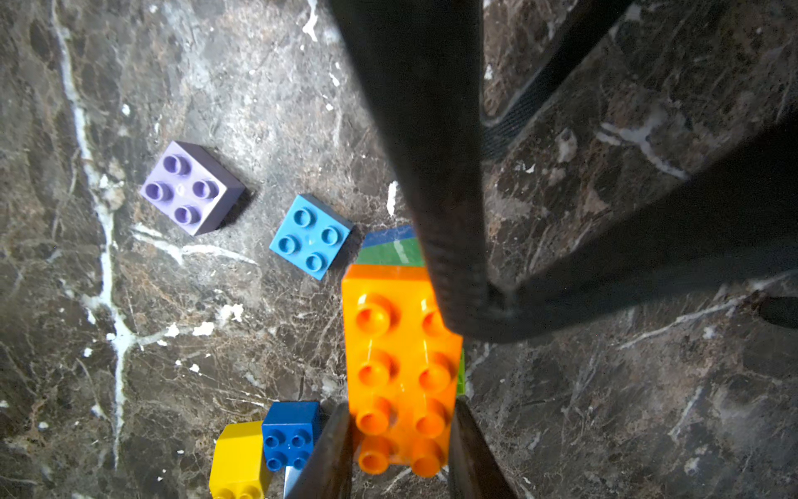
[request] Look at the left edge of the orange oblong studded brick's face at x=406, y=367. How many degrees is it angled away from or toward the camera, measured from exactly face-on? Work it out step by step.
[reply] Normal (right, down, forward): [-0.03, 0.29, -0.96]
Result: 0 degrees
